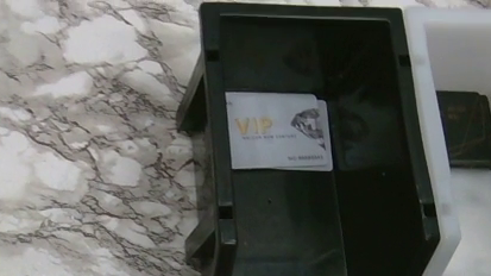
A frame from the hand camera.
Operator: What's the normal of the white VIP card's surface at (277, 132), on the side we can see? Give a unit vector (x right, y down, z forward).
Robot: [0.31, -0.42, -0.85]
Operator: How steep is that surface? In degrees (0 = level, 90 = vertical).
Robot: 2°.
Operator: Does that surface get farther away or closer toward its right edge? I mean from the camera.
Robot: Farther away.
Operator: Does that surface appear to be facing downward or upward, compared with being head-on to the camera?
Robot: Upward.
